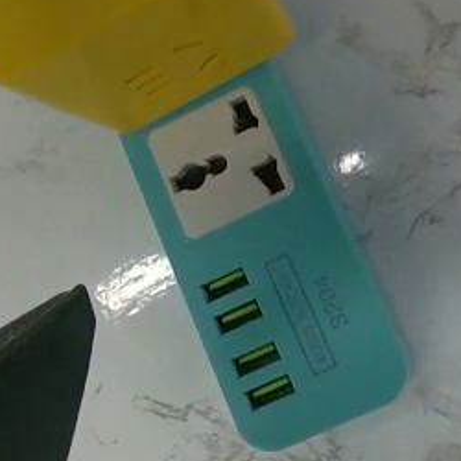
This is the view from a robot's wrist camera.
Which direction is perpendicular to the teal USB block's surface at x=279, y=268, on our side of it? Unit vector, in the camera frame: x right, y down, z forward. x=-0.28, y=-0.08, z=-0.96
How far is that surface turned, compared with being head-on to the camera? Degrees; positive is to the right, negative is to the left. -12
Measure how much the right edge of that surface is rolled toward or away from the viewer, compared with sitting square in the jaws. 11° toward the viewer
